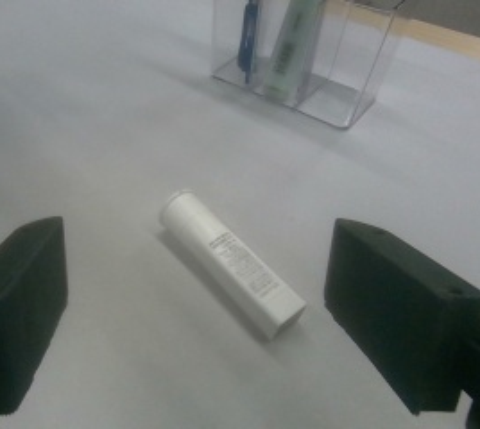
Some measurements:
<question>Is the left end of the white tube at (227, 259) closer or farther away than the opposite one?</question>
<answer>Farther away</answer>
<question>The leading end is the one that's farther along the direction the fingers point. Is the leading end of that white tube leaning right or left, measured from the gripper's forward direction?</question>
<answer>Left</answer>
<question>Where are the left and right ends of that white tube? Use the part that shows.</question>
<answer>(167, 200) and (292, 323)</answer>
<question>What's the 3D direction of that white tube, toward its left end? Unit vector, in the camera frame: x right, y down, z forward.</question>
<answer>(-0.69, -0.62, 0.37)</answer>
